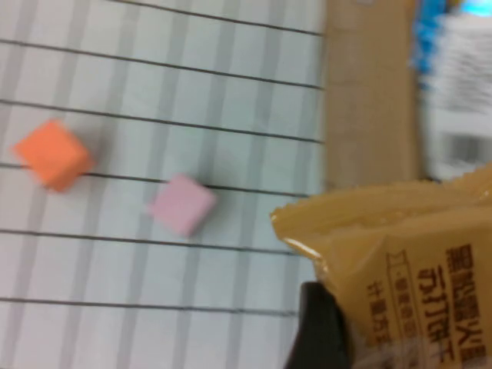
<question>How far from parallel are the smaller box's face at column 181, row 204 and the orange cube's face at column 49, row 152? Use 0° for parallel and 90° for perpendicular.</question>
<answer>2°</answer>
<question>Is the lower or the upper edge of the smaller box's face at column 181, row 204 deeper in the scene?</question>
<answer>upper</answer>
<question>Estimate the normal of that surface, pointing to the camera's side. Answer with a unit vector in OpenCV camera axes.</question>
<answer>x=0.14, y=-0.21, z=-0.97</answer>
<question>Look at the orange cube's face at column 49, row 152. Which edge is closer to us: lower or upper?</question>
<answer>lower</answer>
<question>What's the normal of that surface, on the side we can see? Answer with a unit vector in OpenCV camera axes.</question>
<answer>x=0.12, y=-0.19, z=-0.97</answer>
